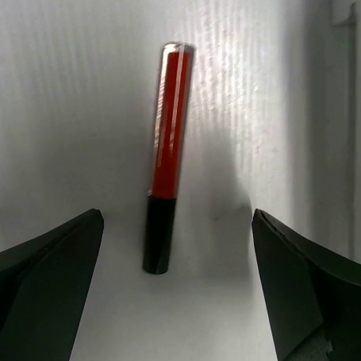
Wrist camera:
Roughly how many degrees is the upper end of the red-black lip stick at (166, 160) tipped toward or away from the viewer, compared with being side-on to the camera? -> Toward by 11°.
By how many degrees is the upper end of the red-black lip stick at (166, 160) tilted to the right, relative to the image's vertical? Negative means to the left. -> 6
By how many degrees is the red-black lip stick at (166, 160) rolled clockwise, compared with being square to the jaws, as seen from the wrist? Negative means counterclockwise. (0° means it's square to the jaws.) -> 8
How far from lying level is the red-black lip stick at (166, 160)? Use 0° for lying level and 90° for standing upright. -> 1°.
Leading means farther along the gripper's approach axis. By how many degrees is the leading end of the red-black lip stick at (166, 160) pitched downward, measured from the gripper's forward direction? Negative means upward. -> -52
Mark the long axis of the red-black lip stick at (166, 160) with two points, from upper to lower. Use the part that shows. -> (179, 42) and (154, 274)
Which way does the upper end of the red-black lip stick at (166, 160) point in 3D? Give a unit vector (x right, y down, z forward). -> x=0.11, y=-0.97, z=-0.22
